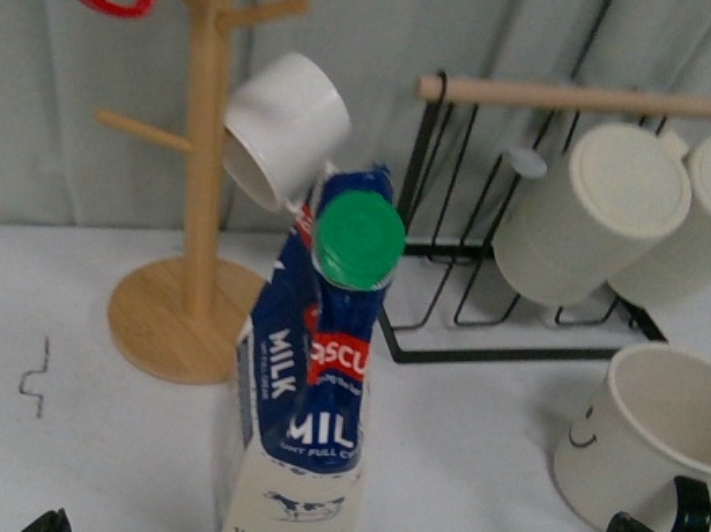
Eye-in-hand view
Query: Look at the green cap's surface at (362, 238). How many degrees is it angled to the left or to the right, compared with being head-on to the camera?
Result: right by 11 degrees
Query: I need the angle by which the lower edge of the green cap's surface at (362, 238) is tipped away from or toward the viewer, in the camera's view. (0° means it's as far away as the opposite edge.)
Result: toward by 21 degrees
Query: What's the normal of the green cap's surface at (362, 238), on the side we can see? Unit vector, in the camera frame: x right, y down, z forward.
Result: (0.18, -0.32, -0.93)
